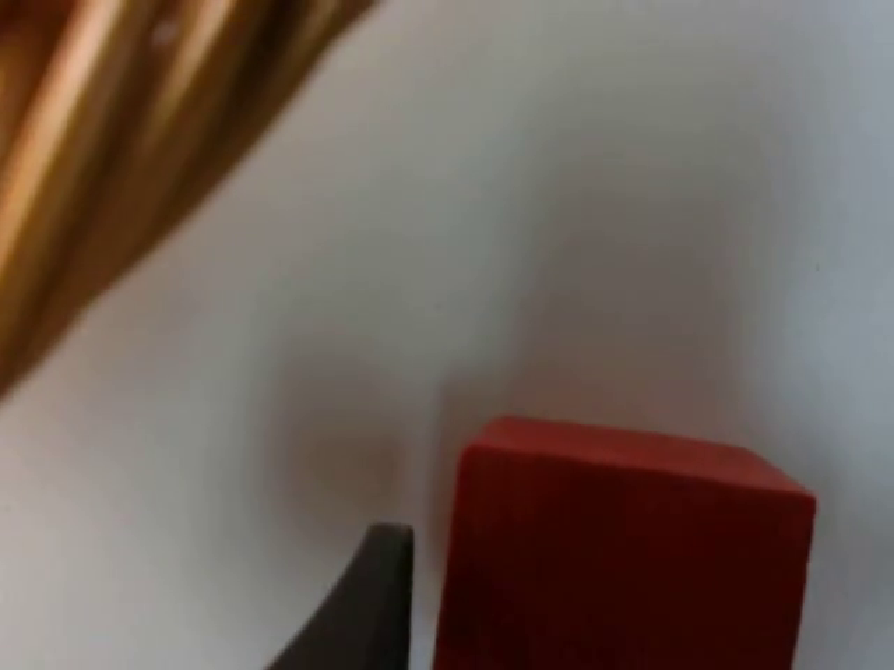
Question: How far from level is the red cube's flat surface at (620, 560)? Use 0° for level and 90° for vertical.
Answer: 1 deg

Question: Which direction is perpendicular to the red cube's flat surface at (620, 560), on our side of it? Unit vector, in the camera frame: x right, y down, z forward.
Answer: (-0.17, -0.05, -0.98)

